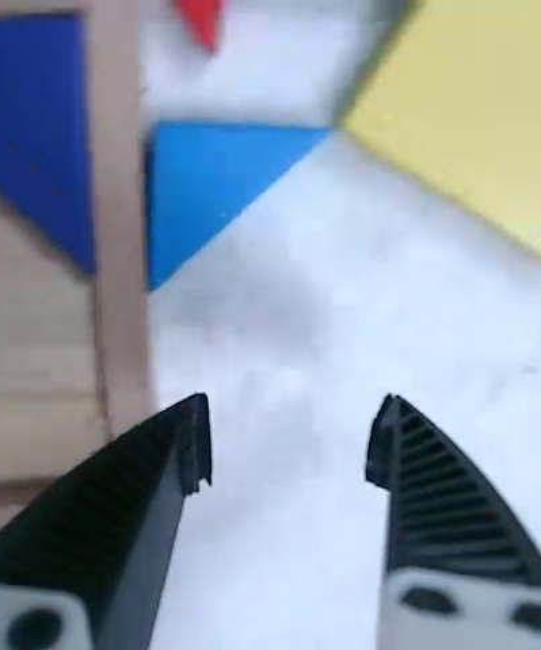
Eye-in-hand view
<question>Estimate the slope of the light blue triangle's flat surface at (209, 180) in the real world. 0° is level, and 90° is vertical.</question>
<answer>3°</answer>
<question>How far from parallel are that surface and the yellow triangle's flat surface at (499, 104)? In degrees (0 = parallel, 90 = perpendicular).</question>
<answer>2°</answer>
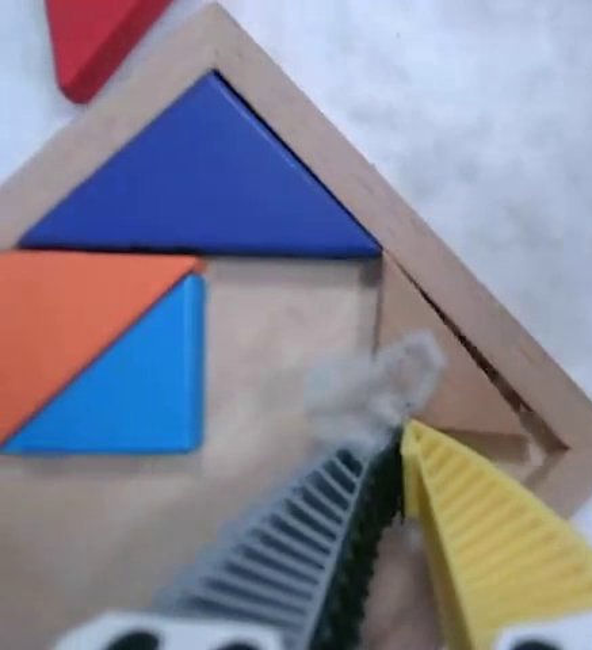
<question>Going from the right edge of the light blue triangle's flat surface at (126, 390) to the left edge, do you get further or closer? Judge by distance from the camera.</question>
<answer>further</answer>
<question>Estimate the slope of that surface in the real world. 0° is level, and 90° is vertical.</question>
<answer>0°</answer>
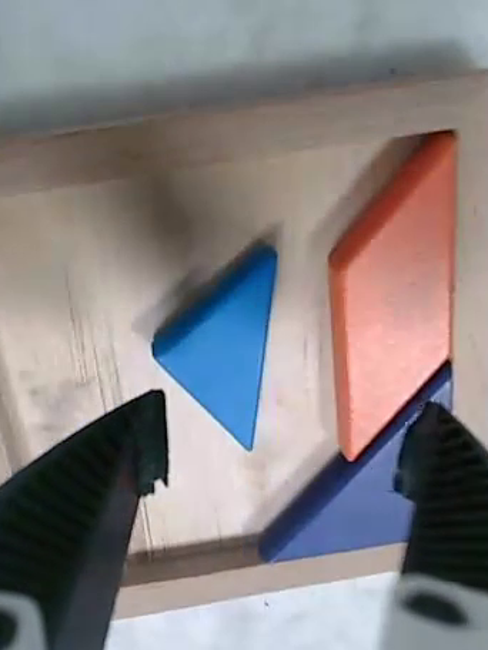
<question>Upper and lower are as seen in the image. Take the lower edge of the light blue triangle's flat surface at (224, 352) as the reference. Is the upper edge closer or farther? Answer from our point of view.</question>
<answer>closer</answer>
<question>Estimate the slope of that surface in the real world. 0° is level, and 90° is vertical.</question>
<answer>4°</answer>
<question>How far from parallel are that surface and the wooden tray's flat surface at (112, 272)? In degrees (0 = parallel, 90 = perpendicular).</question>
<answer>4°</answer>
